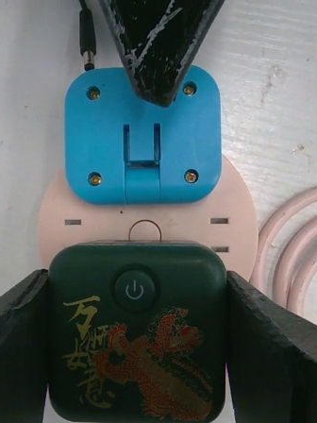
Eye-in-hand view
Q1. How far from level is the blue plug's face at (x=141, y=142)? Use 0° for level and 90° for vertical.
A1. 4°.

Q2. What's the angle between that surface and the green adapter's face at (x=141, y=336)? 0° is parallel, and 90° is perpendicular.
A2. 2°.

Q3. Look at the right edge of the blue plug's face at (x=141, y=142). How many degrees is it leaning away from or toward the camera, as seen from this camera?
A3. Toward the camera by 6°.

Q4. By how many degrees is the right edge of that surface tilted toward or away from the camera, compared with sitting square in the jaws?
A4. Toward the camera by 5°.

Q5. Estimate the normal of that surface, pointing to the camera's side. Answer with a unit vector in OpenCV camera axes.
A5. x=-0.06, y=-0.07, z=-1.00

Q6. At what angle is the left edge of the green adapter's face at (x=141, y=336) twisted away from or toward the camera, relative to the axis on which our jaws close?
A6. Away from the camera by 4°.

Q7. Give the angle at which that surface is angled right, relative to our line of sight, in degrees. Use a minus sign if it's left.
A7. -5

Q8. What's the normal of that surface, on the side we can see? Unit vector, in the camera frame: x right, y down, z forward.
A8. x=-0.05, y=-0.09, z=-0.99

